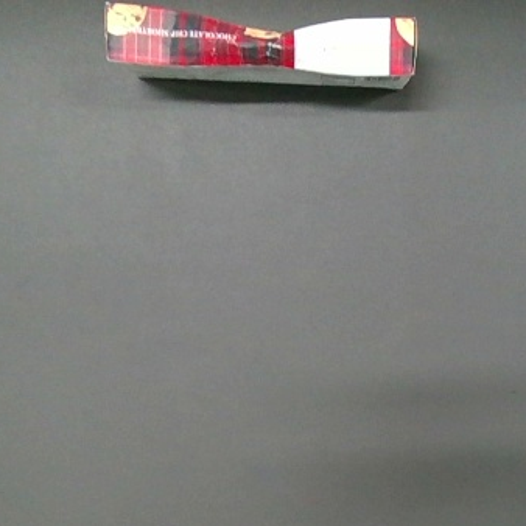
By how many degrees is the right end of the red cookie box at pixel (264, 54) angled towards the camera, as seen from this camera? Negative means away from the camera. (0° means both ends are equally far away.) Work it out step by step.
Ends: right (415, 62); left (105, 47)
Axis, left to right (right, down, forward): [1.00, 0.04, -0.08]
Result: 5
